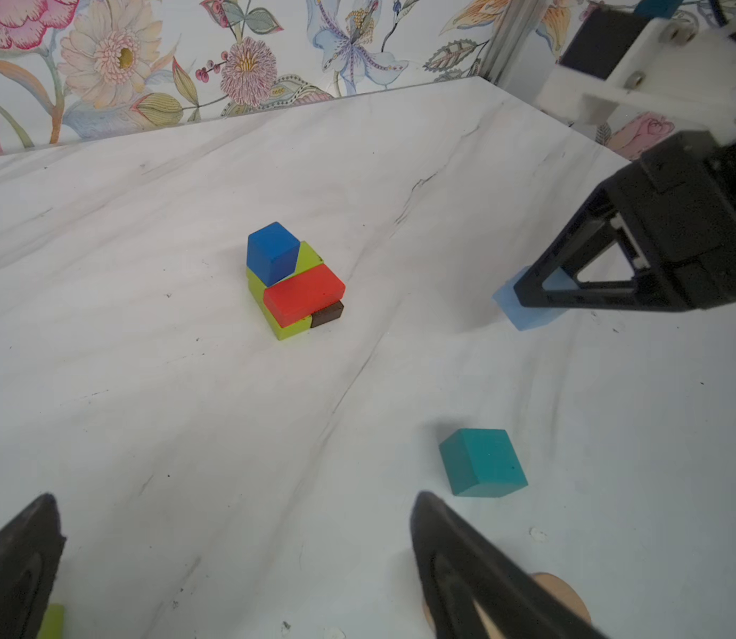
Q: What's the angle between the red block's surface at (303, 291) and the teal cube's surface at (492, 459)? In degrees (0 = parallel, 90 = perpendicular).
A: 0°
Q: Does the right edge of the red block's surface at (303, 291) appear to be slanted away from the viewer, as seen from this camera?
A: Yes
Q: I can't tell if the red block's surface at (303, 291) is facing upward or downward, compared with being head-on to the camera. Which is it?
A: Upward
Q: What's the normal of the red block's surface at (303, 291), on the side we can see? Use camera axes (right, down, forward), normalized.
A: x=0.27, y=-0.58, z=-0.76
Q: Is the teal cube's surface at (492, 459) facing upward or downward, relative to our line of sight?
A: Upward
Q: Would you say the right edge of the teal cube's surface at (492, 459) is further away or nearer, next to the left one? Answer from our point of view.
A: Further away
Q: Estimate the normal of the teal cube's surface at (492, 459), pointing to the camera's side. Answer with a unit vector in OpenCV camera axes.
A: x=0.27, y=-0.59, z=-0.76
